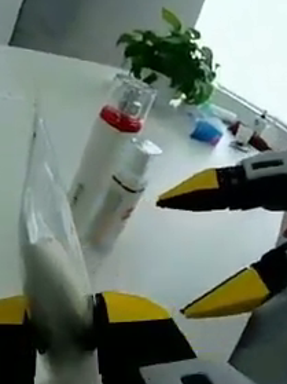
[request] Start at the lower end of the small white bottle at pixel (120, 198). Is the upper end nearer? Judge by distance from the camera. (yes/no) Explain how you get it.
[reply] Ends: upper (146, 139); lower (93, 255)
Axis, lower to upper (right, down, forward): x=0.40, y=-0.81, z=-0.43
Result: Yes
